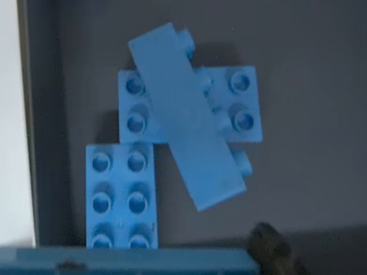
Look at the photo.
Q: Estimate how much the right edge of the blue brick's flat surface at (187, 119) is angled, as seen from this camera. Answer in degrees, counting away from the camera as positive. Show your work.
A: Normal (right, down, forward): [0.07, -0.03, -1.00]
Result: 5
